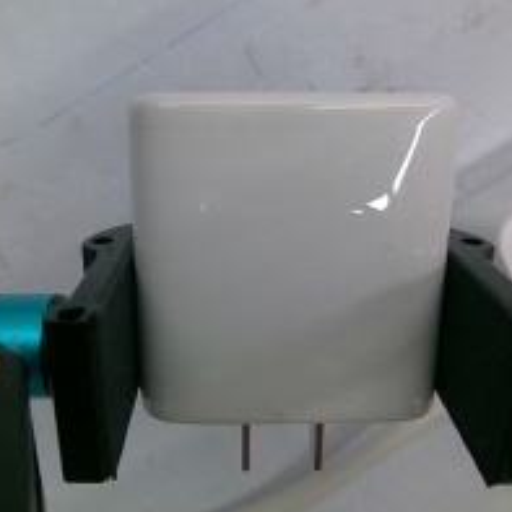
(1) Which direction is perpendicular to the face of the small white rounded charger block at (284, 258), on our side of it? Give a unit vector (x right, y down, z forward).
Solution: x=0.03, y=0.22, z=-0.98
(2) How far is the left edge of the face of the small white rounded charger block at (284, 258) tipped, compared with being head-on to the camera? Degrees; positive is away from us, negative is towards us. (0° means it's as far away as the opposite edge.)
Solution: -4
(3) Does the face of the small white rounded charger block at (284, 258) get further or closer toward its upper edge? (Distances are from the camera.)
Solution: Closer
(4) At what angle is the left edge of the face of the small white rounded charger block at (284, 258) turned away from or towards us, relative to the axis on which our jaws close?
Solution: Away by 1°
